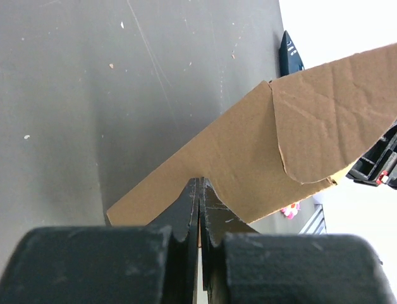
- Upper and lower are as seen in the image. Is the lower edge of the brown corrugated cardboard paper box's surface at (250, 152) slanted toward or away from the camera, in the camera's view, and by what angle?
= away by 5°
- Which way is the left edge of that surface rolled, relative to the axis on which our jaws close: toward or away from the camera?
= away
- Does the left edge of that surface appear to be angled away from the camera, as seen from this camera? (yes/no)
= yes
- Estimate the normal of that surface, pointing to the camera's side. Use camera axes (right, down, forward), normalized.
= x=-0.51, y=0.09, z=-0.86
